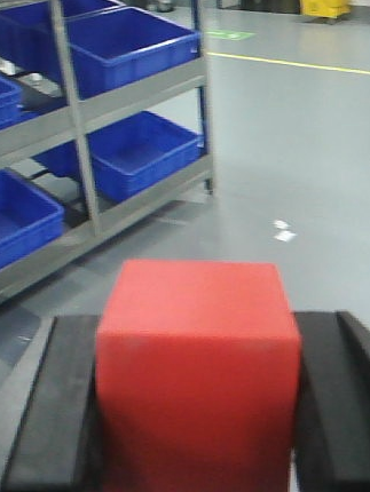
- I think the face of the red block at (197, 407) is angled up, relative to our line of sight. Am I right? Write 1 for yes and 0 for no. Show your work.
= Normal (right, down, forward): x=-0.01, y=0.41, z=-0.91
Result: 0
